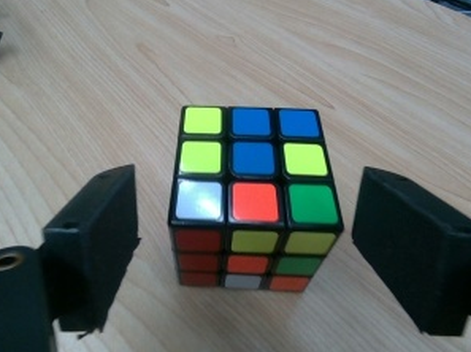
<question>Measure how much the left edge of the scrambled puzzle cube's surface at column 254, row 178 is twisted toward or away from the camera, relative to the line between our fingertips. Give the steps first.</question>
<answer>Normal (right, down, forward): (0.06, -0.60, -0.80)
Line between the fingertips: (1.00, 0.01, 0.07)
Result: 0°.</answer>
